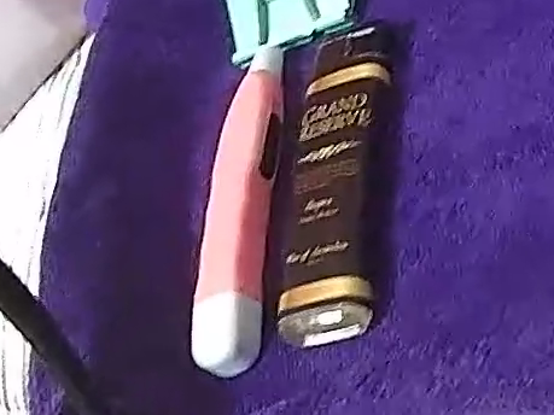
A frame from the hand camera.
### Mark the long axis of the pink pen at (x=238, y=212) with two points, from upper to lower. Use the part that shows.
(x=263, y=47) and (x=232, y=378)

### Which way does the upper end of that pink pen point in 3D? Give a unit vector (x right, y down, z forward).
(0.06, -0.84, 0.54)

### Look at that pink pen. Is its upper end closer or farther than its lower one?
Farther.

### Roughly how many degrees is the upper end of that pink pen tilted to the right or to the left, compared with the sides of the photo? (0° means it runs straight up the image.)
Right by 5°.

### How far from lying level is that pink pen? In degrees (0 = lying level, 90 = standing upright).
0°.

